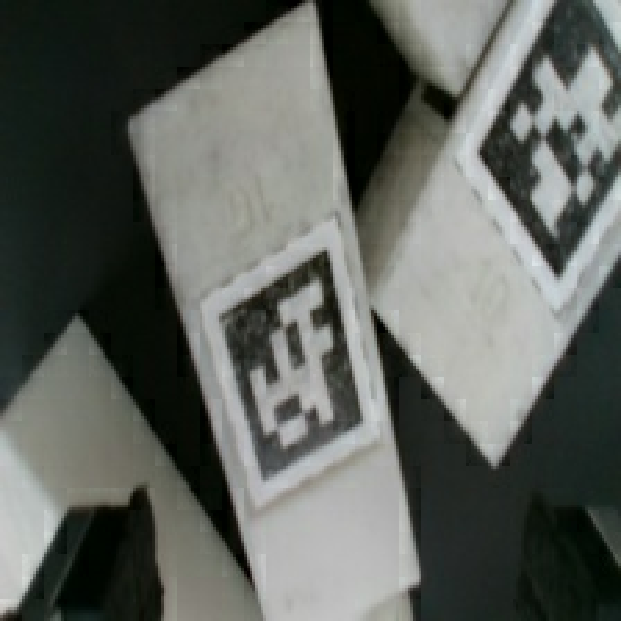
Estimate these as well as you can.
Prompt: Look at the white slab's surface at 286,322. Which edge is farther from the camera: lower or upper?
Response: The lower edge.

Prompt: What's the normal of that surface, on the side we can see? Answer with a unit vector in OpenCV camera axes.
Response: [0.02, 0.35, -0.94]

